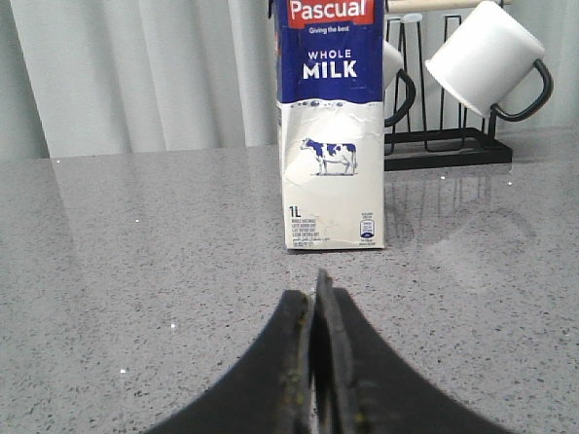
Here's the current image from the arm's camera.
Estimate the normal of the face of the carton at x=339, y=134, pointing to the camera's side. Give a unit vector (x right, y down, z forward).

x=-0.14, y=0.34, z=-0.93

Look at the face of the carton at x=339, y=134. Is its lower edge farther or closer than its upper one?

farther

